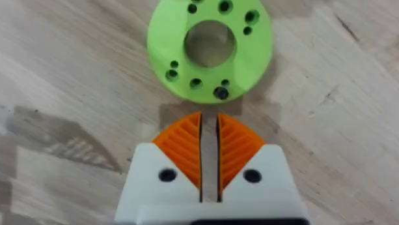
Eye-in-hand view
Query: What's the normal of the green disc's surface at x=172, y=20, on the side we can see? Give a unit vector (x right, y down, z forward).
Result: [-0.03, 0.43, -0.90]
